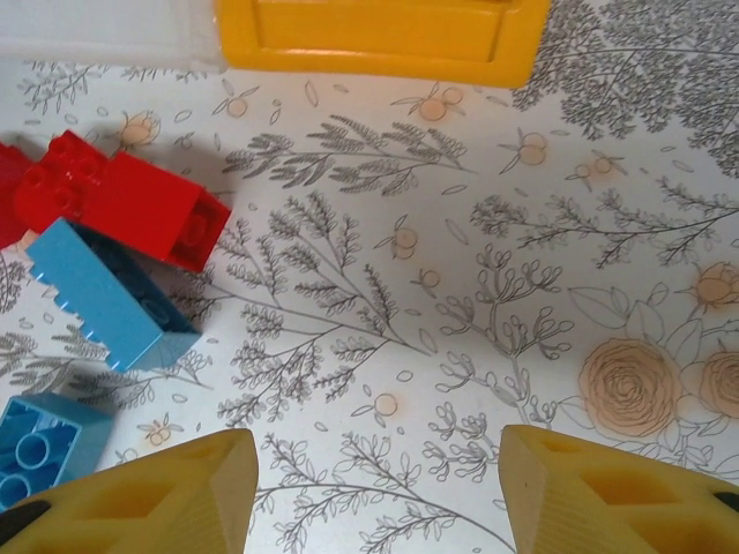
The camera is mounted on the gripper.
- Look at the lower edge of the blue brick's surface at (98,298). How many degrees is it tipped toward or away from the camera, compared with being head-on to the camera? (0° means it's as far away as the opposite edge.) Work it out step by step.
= Normal (right, down, forward): x=-0.08, y=-0.14, z=-0.99
Result: 7 deg toward.
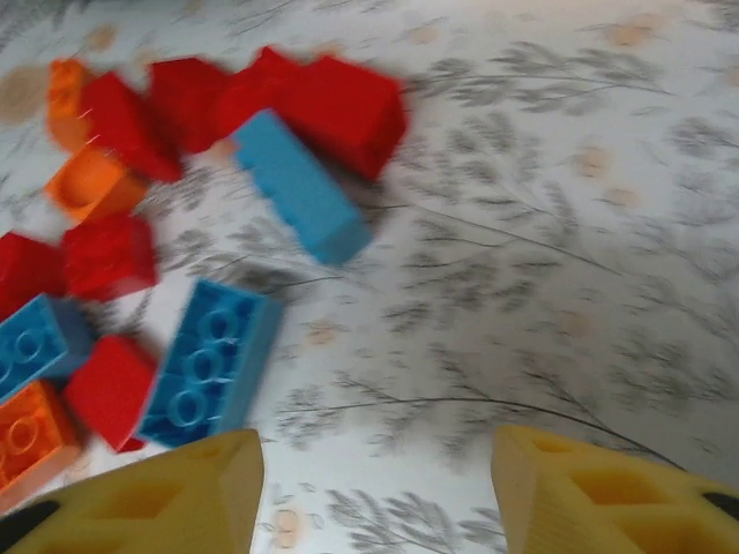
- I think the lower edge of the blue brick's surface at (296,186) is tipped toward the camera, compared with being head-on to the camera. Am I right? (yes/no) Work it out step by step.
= Normal (right, down, forward): x=-0.21, y=-0.25, z=-0.95
Result: Yes.
